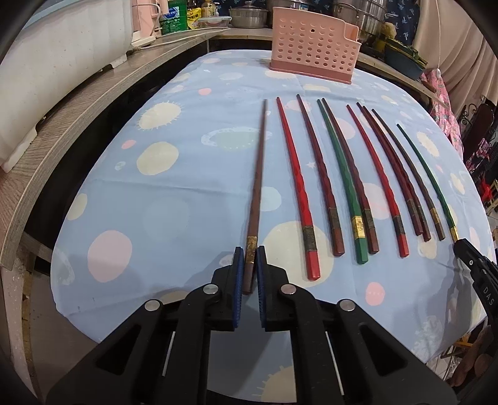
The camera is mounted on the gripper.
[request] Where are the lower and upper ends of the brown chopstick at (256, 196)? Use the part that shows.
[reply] (246, 294) and (265, 99)
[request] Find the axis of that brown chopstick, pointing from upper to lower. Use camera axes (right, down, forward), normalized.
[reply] x=-0.10, y=0.84, z=-0.53
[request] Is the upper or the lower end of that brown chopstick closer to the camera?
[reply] the lower end
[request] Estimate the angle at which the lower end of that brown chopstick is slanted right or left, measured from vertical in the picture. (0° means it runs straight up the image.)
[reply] 6° left
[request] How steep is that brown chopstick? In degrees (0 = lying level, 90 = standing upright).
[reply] 0°
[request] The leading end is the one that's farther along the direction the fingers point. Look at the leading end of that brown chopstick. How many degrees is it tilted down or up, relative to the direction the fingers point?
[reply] 42° up
